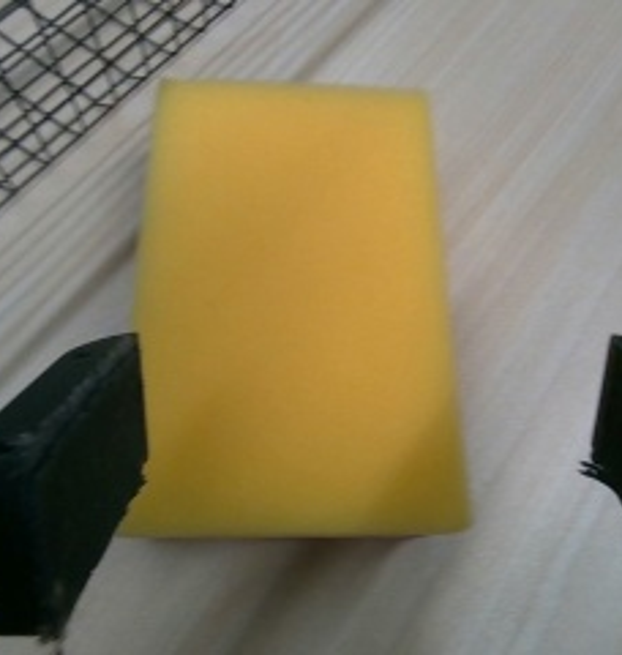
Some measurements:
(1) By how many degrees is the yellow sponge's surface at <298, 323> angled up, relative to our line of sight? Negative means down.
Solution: 19
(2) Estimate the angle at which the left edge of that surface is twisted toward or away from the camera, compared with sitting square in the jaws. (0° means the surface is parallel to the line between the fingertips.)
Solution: 3 degrees toward
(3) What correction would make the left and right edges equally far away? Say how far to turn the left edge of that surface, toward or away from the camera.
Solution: turn it 1 degree away from the camera
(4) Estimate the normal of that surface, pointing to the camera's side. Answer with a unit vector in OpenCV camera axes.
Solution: [0.04, -0.31, -0.95]
